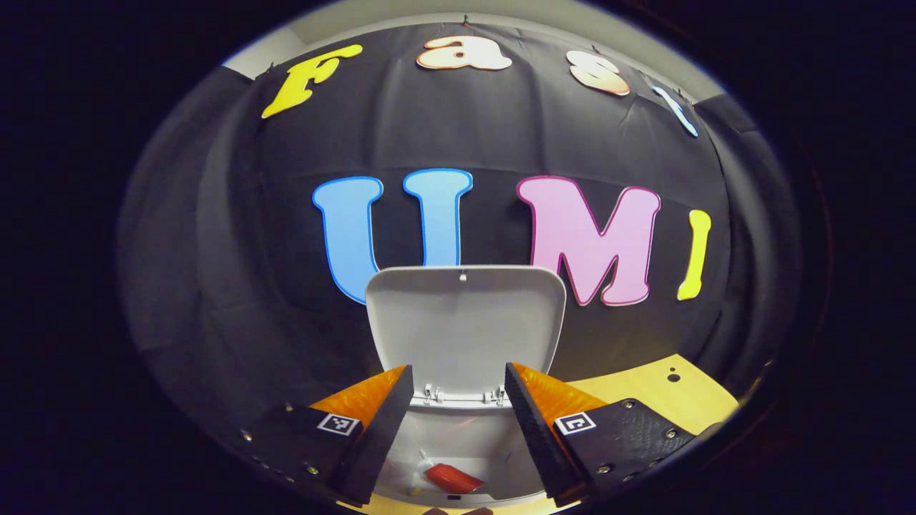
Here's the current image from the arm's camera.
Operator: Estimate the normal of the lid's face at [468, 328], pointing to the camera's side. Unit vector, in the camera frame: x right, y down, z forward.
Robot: (-0.07, 0.25, -0.97)
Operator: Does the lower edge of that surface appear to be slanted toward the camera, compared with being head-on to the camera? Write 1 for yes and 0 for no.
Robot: 0
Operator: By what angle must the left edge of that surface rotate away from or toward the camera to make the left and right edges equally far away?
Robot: turn it toward the camera by 2°
